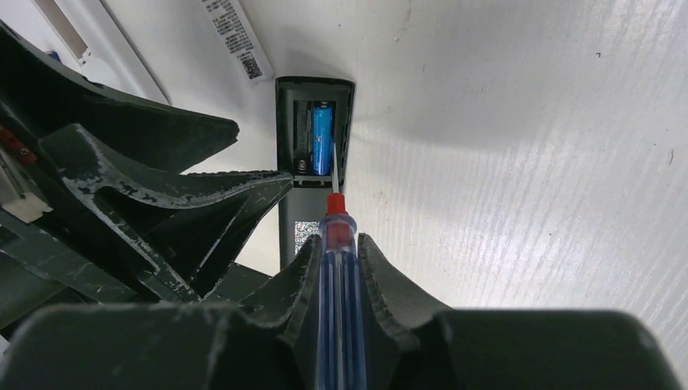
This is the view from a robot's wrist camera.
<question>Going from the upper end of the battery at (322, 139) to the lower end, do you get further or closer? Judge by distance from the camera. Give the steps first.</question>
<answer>Ends: lower (321, 175); upper (322, 103)
Axis, upper to lower (right, down, forward): x=-0.05, y=0.84, z=0.54
Result: further</answer>
